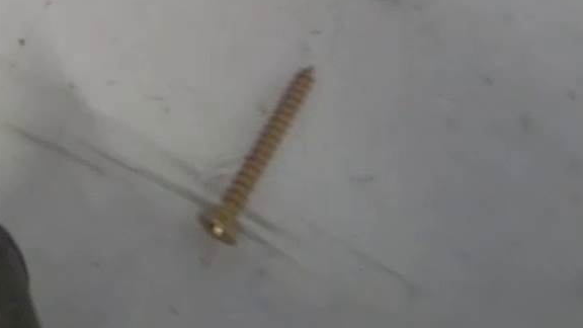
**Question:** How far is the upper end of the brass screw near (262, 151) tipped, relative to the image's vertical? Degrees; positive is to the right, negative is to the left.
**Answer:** 30

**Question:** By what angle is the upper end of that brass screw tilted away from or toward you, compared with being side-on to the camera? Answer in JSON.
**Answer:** {"direction": "away", "degrees": 25}

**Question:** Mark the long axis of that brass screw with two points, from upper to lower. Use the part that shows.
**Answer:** (311, 68) and (212, 236)

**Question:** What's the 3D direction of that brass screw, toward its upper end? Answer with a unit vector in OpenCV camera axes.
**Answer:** (0.48, -0.77, 0.42)

